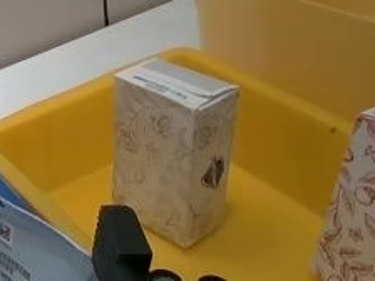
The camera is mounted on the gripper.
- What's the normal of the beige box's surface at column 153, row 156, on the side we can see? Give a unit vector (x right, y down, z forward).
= x=-0.64, y=0.37, z=-0.67
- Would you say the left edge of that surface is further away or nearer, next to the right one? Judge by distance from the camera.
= Further away
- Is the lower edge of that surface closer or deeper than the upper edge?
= Deeper
